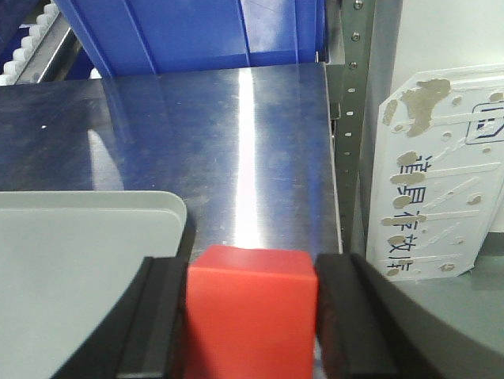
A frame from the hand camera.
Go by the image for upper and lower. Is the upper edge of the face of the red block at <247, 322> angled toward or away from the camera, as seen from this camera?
toward
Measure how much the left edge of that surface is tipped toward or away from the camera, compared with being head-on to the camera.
1 degree away
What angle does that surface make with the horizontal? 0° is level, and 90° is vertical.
49 degrees
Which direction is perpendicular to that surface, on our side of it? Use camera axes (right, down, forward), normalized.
x=-0.01, y=0.11, z=-0.99
